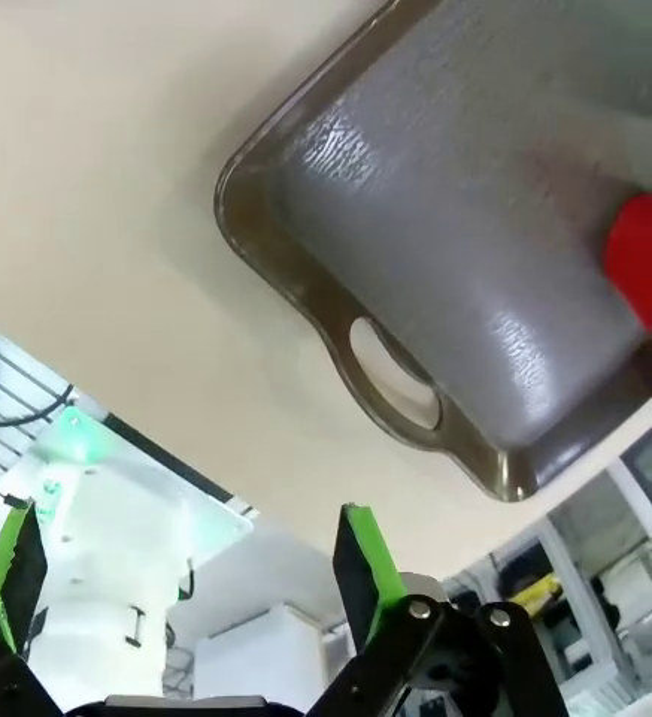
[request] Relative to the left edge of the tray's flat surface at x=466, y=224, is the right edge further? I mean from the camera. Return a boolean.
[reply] true
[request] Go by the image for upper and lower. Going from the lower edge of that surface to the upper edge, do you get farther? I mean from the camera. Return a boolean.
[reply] false
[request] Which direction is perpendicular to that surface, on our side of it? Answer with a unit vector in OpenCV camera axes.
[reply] x=0.16, y=0.53, z=-0.83
